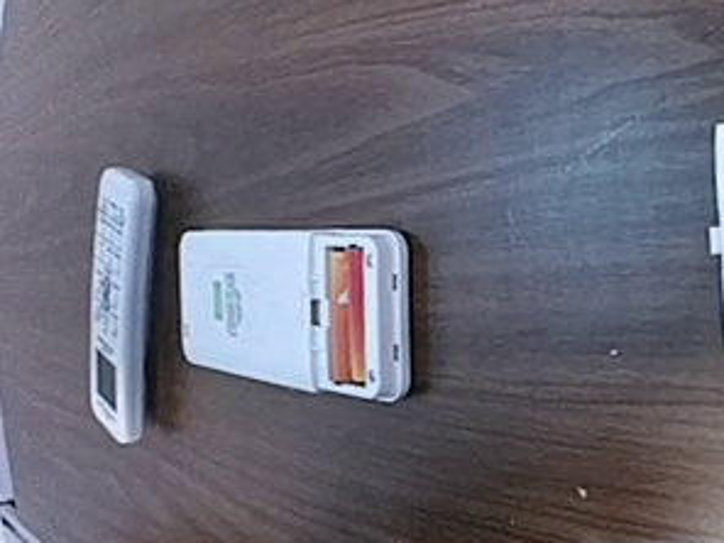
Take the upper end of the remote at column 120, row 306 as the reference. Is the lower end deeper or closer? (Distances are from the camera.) deeper
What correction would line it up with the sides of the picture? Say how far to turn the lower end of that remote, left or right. turn it right by 2 deg
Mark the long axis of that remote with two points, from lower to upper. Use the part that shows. column 120, row 444 and column 130, row 169
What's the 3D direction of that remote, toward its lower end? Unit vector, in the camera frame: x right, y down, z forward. [-0.13, 0.97, 0.22]
